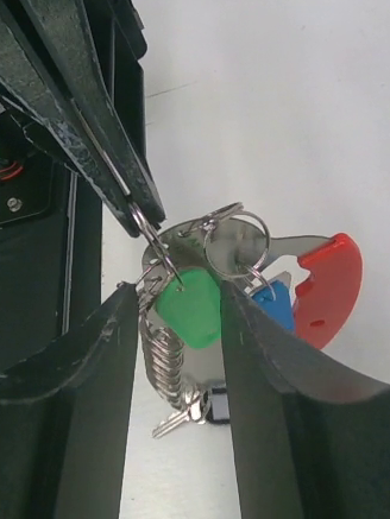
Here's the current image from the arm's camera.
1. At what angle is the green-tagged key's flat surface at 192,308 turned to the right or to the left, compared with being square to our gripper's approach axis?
6° to the right
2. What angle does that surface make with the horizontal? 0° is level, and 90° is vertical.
56°
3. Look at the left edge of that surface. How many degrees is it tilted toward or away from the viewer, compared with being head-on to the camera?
6° toward the viewer
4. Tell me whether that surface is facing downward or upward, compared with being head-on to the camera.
downward
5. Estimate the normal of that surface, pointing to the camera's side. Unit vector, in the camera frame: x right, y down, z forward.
(0.11, 0.38, -0.92)
